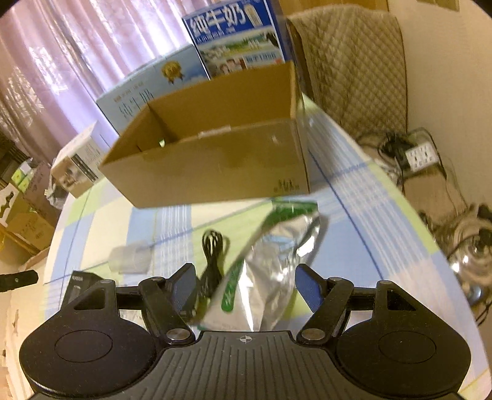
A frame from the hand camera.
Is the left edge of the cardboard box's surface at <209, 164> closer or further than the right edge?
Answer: Further
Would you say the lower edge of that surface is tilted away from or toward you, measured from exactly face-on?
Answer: Away from me
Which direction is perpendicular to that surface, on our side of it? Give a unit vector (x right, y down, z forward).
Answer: x=-0.13, y=0.81, z=-0.58
